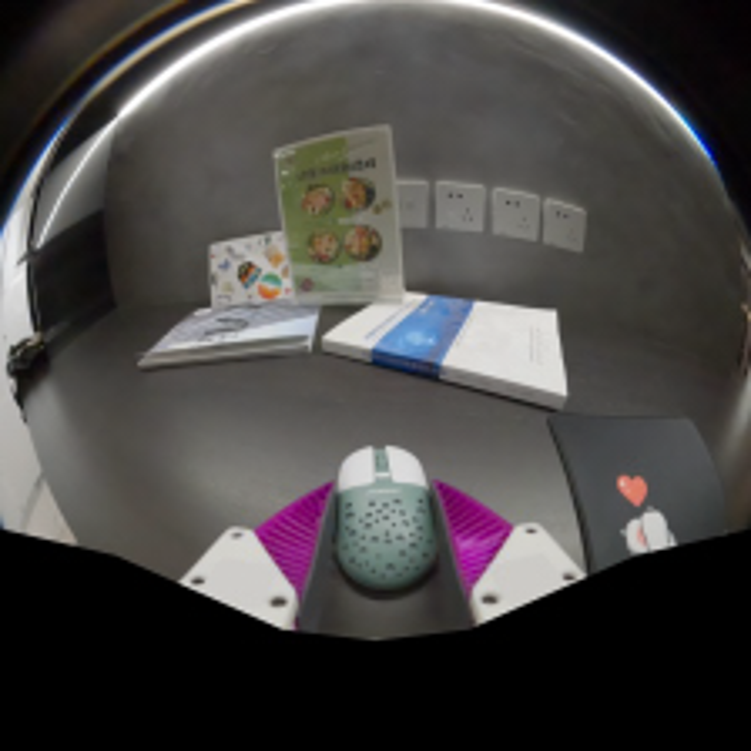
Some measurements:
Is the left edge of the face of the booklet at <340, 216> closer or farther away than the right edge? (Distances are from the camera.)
Farther away.
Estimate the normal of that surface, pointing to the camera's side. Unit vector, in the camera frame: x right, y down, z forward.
(-0.24, 0.51, -0.82)
